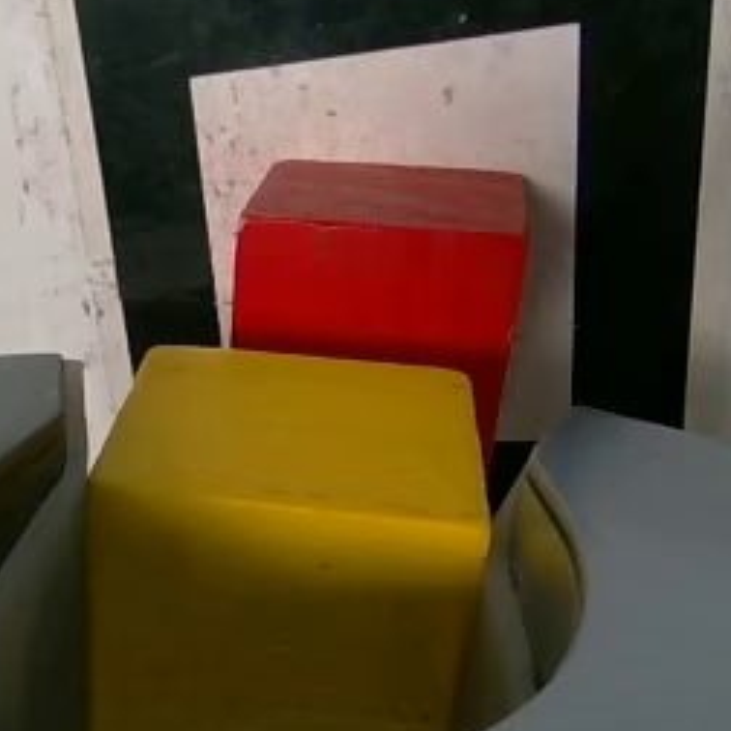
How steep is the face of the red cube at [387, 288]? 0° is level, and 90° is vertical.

18 degrees.

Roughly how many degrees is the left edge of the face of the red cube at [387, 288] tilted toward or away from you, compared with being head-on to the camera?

4 degrees away.

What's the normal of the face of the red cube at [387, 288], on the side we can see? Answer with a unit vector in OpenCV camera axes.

x=-0.09, y=0.05, z=-0.99

